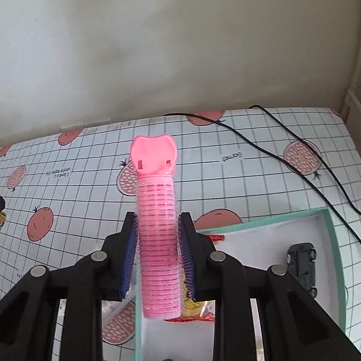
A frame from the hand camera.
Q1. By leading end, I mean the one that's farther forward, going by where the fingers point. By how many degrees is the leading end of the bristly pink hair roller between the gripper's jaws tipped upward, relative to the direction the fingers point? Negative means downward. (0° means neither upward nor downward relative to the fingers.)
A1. 62

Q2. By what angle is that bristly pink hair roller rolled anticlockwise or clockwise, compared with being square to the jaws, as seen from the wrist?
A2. 4 degrees anticlockwise

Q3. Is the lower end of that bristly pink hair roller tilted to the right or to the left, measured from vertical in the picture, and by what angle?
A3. 4 degrees right

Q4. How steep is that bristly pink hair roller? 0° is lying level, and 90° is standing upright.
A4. 22 degrees

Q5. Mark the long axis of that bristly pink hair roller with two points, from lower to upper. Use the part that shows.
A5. (163, 319) and (151, 135)

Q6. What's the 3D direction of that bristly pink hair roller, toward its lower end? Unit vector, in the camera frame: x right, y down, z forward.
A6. [0.09, 0.99, -0.15]

